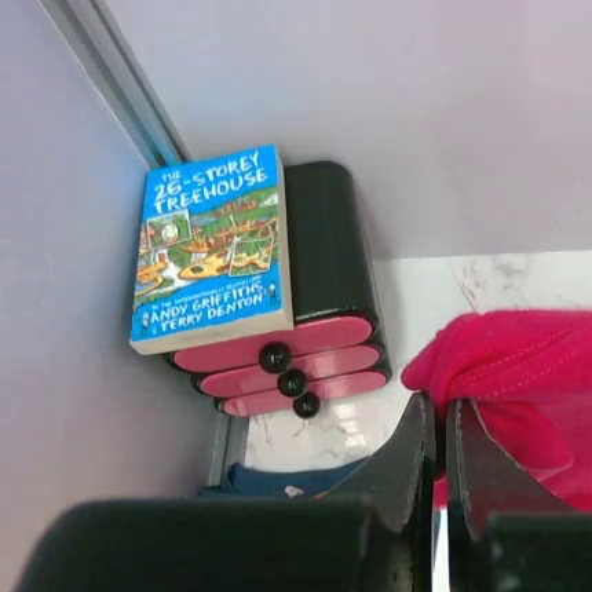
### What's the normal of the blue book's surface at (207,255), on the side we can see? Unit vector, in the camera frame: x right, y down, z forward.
(-0.30, -0.53, -0.79)

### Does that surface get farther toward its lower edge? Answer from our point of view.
no

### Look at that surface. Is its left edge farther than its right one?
yes

